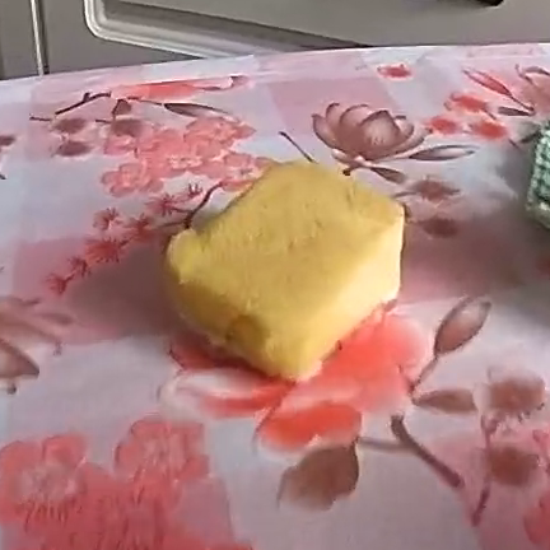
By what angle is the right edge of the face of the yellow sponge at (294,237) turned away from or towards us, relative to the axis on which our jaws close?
2 degrees away
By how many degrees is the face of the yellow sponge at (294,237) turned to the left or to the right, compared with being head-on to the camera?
4 degrees right
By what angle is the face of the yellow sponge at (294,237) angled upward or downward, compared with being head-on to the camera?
50 degrees up
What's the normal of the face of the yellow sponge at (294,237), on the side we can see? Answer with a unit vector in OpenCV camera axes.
[0.03, -0.73, -0.68]
